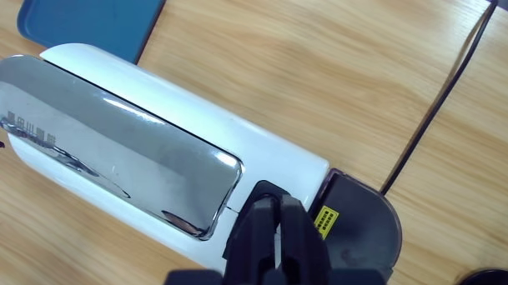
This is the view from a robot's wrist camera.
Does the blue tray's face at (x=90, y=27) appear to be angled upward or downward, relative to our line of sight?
Up.

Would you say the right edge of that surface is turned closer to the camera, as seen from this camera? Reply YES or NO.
YES

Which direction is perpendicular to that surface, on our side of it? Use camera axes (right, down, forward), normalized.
(-0.19, -0.21, -0.96)

